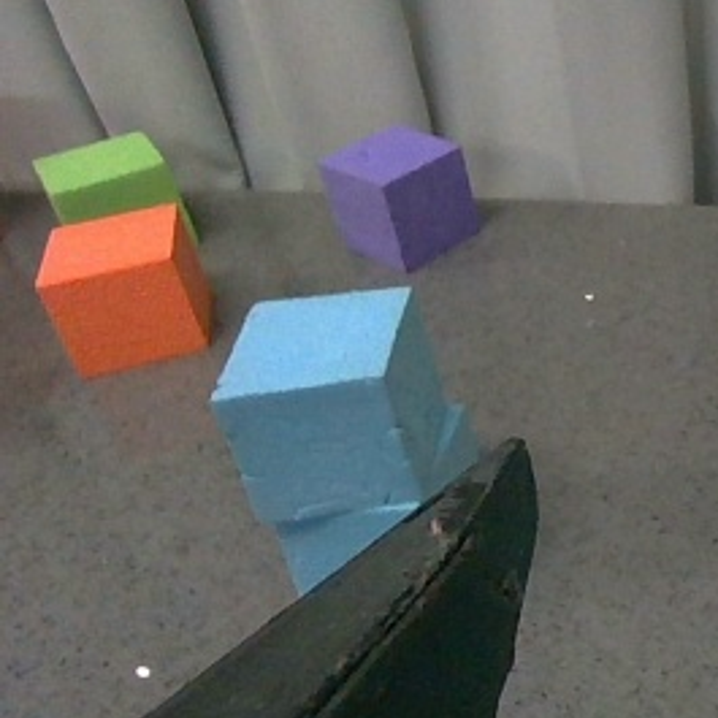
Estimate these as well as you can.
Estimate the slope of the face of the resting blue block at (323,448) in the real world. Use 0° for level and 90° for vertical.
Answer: 89 deg
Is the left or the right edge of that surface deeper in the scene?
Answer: left
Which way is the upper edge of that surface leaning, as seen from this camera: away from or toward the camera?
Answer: toward
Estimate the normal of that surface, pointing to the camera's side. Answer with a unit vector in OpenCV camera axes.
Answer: x=-0.23, y=0.58, z=-0.78
